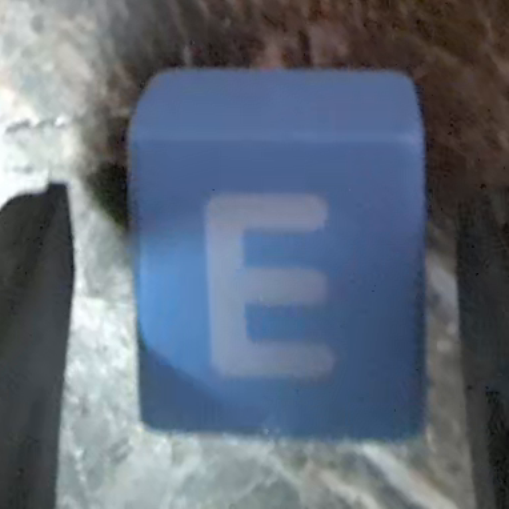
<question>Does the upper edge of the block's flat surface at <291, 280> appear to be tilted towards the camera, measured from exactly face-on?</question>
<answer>Yes.</answer>
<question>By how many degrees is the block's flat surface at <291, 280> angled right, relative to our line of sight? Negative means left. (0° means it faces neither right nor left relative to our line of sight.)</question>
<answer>-2</answer>
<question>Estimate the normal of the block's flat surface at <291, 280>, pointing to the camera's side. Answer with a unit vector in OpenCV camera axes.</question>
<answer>x=-0.07, y=0.56, z=-0.83</answer>
